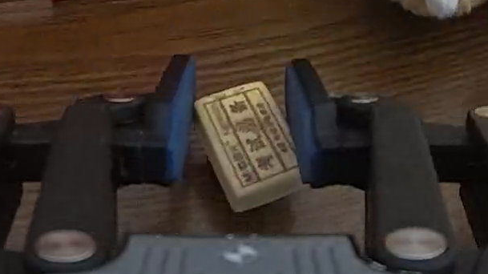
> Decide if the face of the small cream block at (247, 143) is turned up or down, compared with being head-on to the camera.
up
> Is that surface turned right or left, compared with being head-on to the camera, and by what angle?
2° left
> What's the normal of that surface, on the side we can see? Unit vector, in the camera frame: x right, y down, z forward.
[-0.04, -0.42, -0.90]
